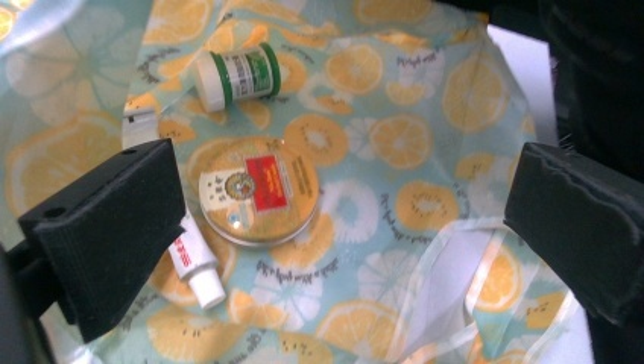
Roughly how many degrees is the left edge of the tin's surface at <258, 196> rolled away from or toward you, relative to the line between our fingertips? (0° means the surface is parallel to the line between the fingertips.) toward by 11 degrees
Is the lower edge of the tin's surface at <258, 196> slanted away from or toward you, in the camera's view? toward
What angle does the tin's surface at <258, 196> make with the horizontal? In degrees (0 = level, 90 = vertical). 1 degree
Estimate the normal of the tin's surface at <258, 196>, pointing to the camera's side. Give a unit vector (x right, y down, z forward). [0.19, -0.49, -0.85]
